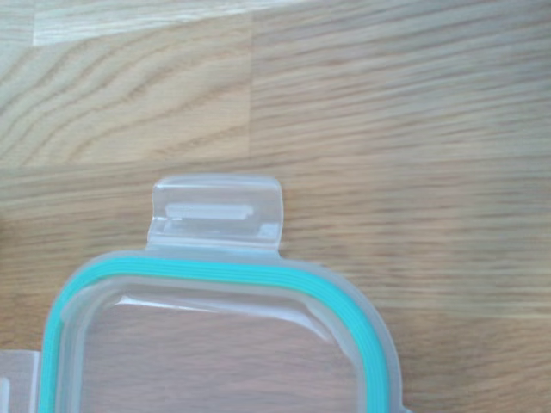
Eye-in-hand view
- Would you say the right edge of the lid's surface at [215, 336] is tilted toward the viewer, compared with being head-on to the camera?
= yep
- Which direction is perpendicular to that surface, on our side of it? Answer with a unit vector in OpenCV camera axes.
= x=-0.35, y=-0.07, z=-0.93
